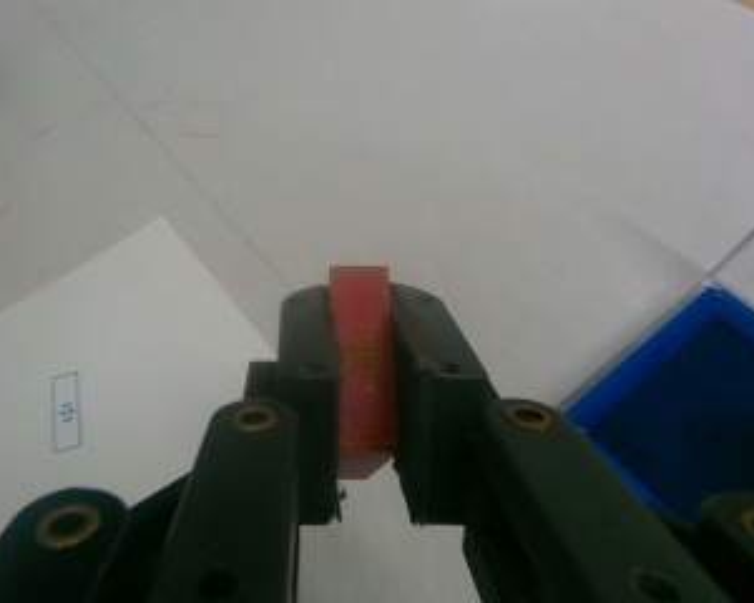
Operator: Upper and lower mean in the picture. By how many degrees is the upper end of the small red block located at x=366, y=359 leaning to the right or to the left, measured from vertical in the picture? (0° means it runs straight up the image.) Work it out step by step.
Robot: Ends: upper x=359, y=266; lower x=372, y=455
Result: 4° left
